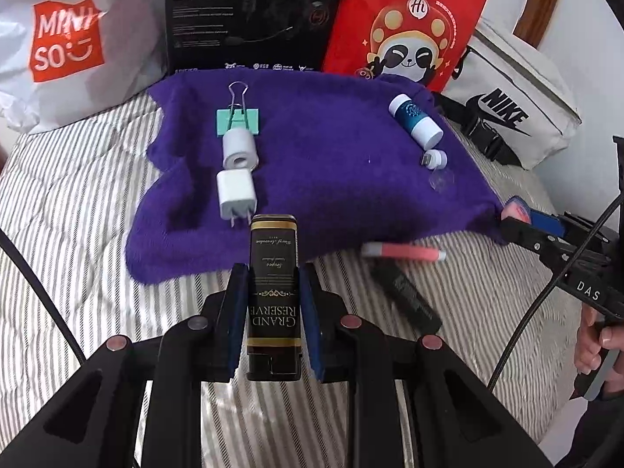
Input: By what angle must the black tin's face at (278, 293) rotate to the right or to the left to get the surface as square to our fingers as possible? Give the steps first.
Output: Normal (right, down, forward): [0.10, -0.33, -0.94]
Fingers: [-0.15, -0.38, 0.91]
Result: Turn it 4 degrees right
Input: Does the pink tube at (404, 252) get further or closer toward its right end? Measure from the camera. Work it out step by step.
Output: Ends: right (446, 256); left (361, 248)
Axis, left to right (right, down, forward): [0.93, 0.13, 0.33]
Result: Further
